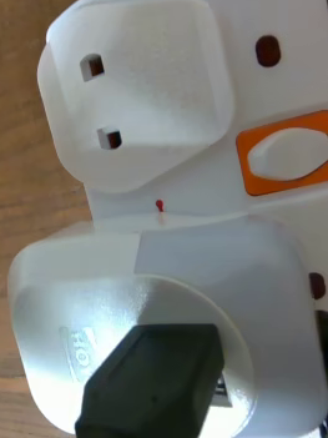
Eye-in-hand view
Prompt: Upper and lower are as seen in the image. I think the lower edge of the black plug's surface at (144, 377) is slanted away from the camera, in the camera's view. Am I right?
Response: no

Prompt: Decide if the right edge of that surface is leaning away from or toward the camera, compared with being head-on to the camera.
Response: toward

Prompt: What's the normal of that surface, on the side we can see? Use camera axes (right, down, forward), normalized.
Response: x=-0.18, y=-0.97, z=-0.15

